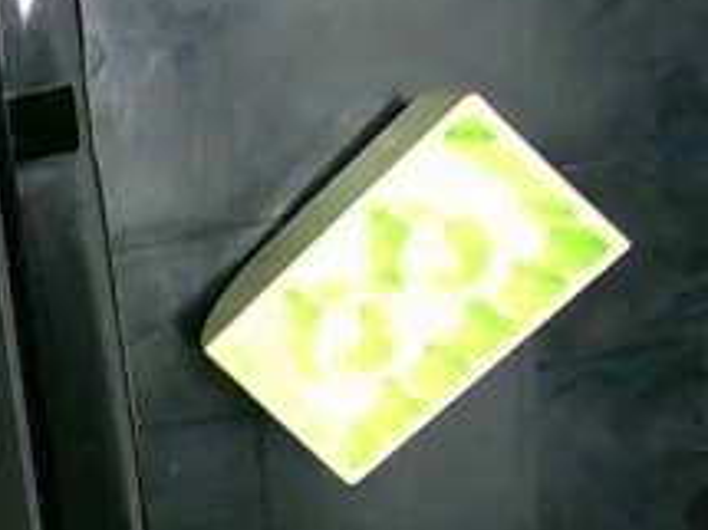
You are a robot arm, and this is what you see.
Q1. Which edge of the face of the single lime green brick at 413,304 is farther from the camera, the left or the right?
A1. Right

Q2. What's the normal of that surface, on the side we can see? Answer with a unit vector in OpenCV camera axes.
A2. x=0.13, y=0.15, z=-0.98

